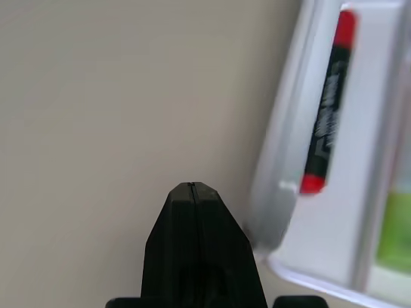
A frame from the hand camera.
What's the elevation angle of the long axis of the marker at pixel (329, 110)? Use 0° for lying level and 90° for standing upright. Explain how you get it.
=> Ends: upper (351, 10); lower (310, 195)
Axis, lower to upper (right, down, forward): (0.30, -0.87, 0.41)
Up: (-0.14, -0.43, -0.89)
Result: 2°
